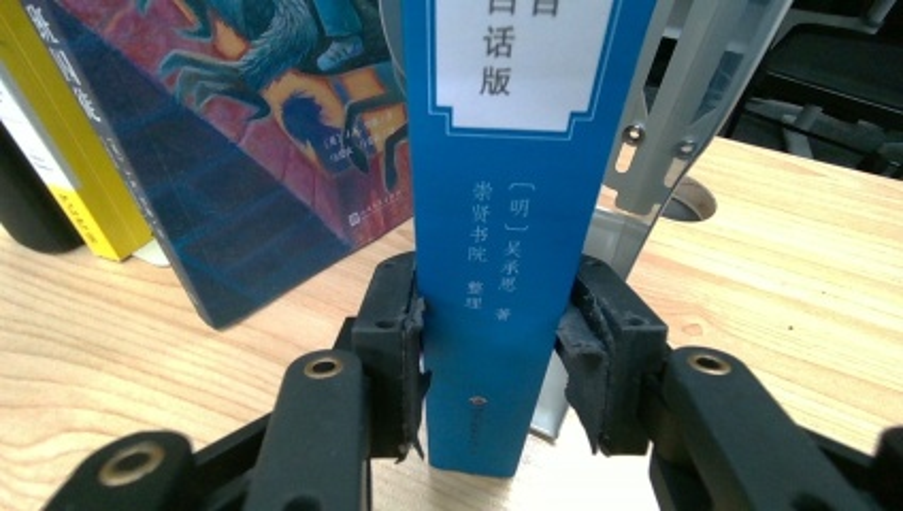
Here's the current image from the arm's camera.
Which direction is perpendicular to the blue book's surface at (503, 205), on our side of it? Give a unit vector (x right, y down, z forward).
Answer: x=-0.08, y=0.63, z=-0.77
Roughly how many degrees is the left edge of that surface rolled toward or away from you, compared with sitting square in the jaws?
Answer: away from me by 5°
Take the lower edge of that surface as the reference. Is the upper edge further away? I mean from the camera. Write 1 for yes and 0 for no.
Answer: 0
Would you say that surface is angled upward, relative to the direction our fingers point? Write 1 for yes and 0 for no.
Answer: 0
